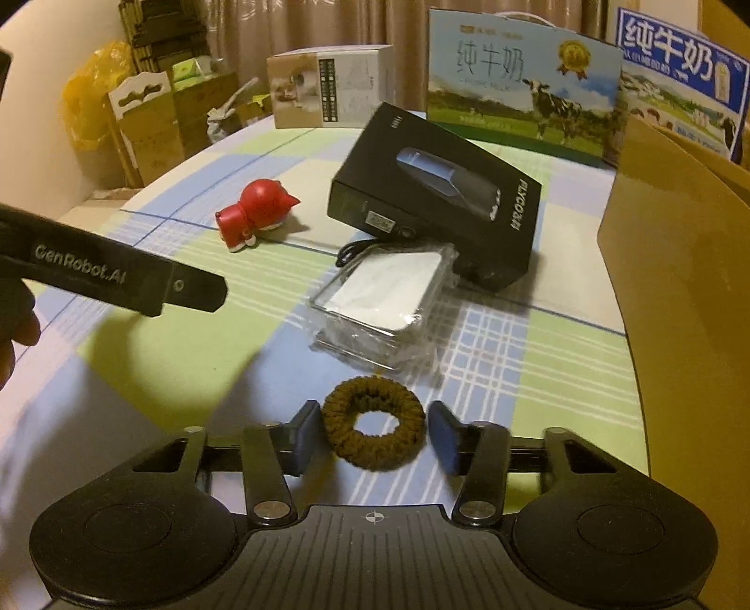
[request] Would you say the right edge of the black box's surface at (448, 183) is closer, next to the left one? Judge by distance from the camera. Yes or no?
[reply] no
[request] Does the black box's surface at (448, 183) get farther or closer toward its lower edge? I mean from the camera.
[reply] closer
